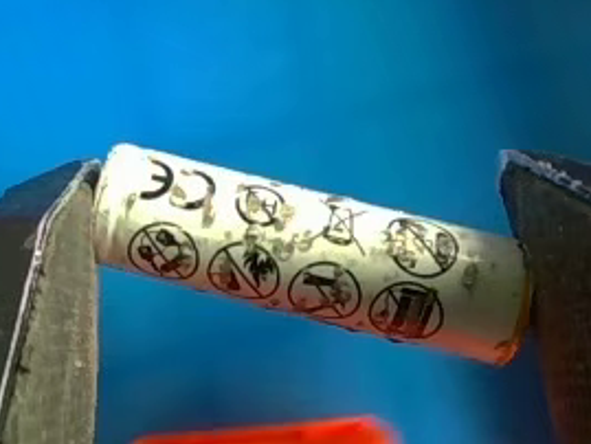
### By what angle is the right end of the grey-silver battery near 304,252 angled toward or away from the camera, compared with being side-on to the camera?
Away by 6 deg

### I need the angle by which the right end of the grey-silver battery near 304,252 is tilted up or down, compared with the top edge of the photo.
Down by 15 deg

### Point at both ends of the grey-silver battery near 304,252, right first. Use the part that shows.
529,311 and 95,197

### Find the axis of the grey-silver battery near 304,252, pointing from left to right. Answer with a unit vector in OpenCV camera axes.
x=0.97, y=0.25, z=0.08

